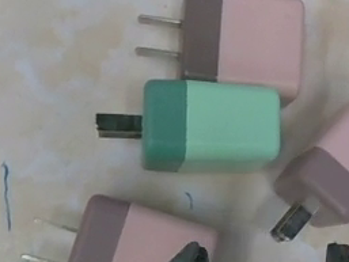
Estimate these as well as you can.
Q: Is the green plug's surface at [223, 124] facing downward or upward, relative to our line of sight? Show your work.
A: Normal (right, down, forward): [0.11, -0.19, -0.98]
Result: upward
